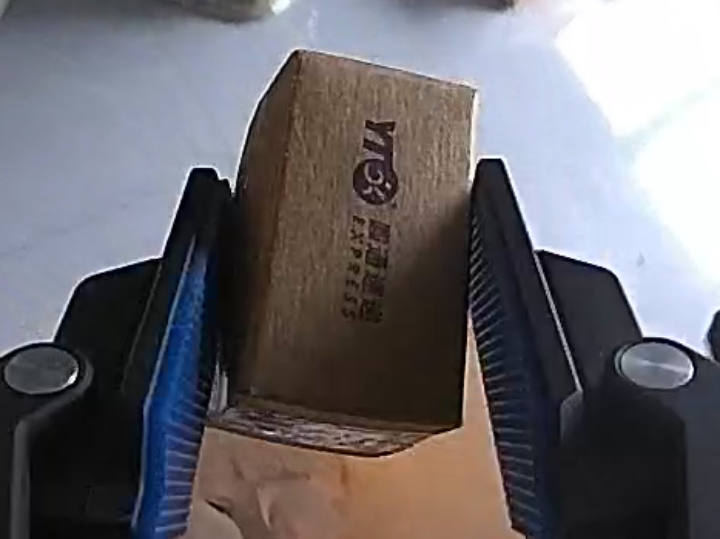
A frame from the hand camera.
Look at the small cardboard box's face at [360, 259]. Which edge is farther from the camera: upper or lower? the upper edge
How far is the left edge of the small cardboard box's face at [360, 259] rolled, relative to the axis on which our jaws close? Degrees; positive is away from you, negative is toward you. -15
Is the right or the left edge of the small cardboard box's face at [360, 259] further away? the right edge
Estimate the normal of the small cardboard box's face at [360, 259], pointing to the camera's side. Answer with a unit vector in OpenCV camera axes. [0.29, -0.15, -0.94]
